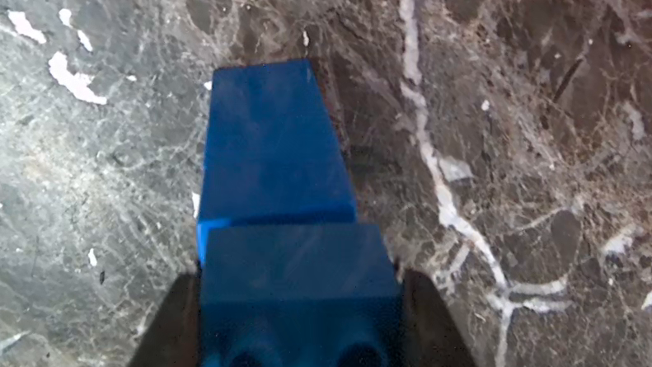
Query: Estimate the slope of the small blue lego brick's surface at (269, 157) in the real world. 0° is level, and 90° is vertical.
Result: 88 degrees.
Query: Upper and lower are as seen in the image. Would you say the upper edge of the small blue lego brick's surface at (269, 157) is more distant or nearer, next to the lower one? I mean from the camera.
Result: More distant.
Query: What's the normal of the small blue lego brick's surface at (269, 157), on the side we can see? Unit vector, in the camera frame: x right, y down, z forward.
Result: (-0.01, -0.83, -0.56)
